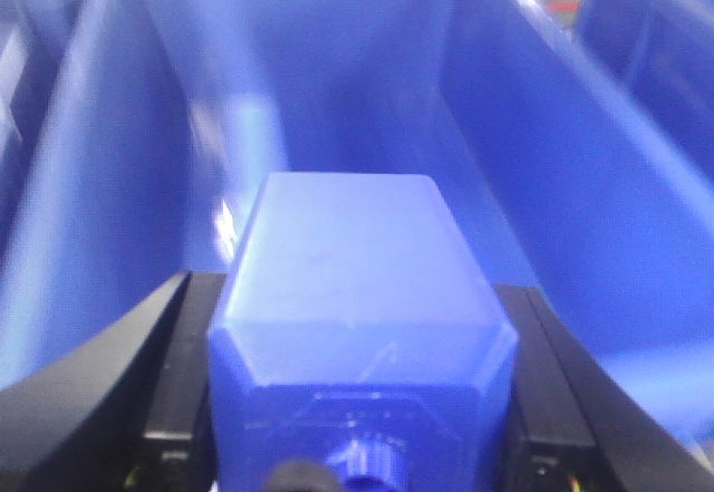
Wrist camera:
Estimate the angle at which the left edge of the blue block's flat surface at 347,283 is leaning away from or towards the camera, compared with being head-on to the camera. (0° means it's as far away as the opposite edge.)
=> 4 deg towards the camera
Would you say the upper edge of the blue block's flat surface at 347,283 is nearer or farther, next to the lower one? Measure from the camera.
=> farther
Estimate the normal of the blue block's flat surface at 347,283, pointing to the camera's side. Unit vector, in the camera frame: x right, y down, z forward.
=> [0.04, -0.89, -0.46]
